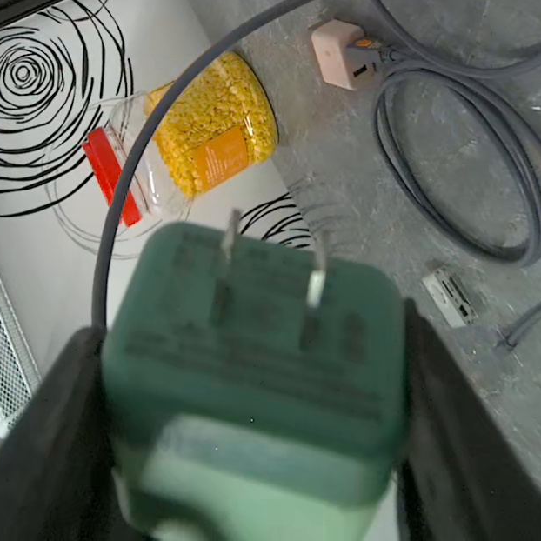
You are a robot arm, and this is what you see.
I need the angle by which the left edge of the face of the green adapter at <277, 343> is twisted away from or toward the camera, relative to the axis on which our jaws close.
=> 7 deg toward
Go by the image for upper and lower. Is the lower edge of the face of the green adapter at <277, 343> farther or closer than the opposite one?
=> closer
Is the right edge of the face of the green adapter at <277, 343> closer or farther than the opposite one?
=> farther
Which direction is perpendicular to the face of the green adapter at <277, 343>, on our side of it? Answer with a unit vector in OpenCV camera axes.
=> [0.14, -0.45, -0.88]
